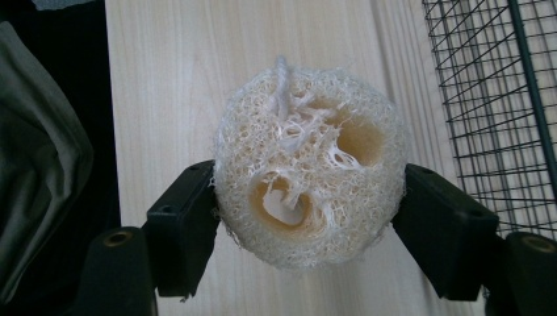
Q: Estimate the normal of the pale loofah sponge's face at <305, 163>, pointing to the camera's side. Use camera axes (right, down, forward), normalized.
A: x=0.06, y=0.09, z=-0.99
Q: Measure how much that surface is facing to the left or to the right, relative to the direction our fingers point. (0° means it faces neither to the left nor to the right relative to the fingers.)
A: Right by 3 deg
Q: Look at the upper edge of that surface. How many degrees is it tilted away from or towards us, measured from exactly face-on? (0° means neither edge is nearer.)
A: Towards by 6 deg
